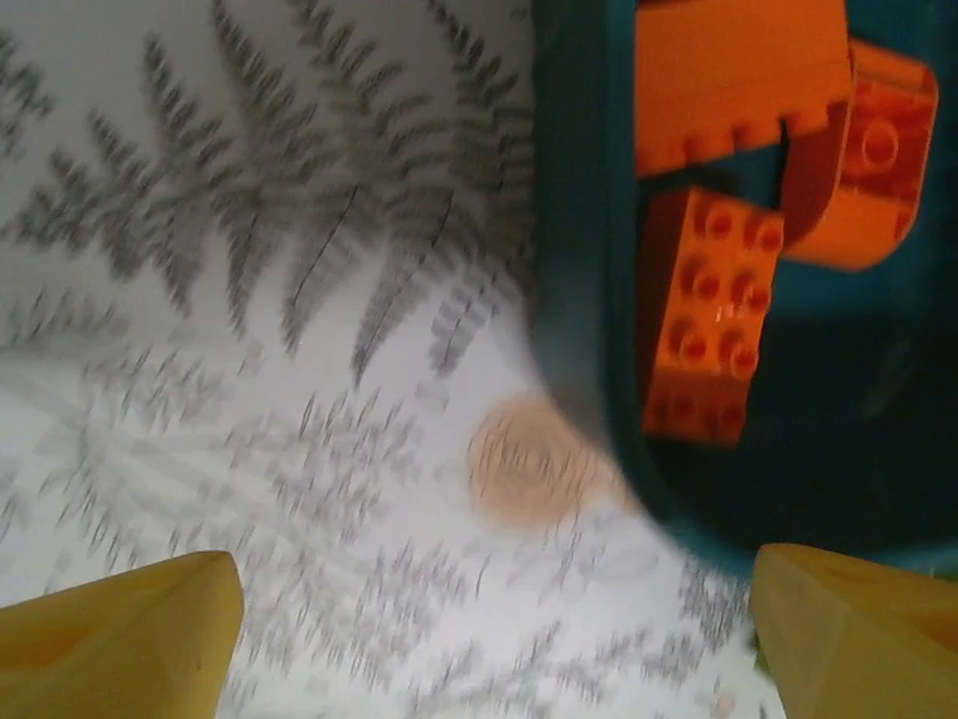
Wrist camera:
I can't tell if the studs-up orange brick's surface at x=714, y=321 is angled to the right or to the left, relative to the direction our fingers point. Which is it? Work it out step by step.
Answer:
Normal (right, down, forward): x=0.19, y=0.11, z=-0.98
Fingers: x=0.01, y=-0.43, z=0.90
Result: To the right
